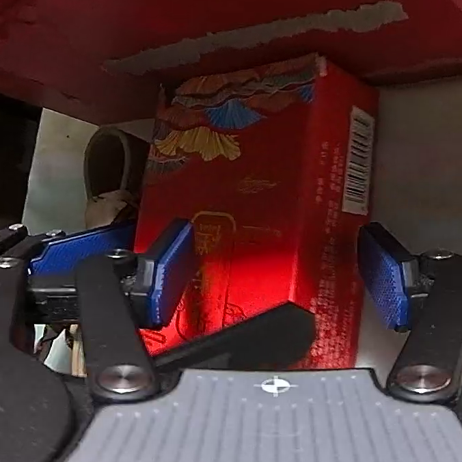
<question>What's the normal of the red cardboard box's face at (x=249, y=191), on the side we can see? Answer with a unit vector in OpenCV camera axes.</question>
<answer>x=-0.65, y=-0.10, z=-0.76</answer>
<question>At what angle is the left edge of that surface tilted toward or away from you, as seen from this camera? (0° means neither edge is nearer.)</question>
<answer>away by 39°</answer>
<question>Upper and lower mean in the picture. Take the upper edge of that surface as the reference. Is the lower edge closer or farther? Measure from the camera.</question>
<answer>closer</answer>
